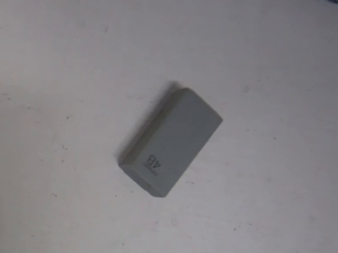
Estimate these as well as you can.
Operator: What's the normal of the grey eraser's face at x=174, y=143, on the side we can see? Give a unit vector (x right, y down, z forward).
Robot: x=0.61, y=-0.12, z=-0.79
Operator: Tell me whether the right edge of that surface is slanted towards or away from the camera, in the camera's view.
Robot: away from the camera
